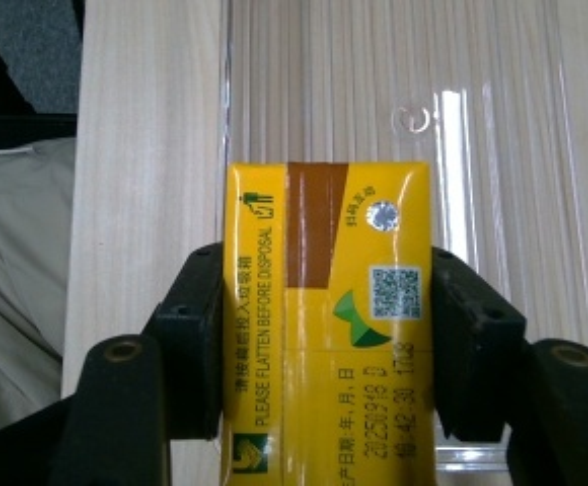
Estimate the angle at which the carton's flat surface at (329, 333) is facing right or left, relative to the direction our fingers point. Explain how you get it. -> Normal (right, down, forward): (0.07, -0.15, -0.99)
Fingers: (-0.05, -0.29, 0.95)
Result: Right by 1 deg
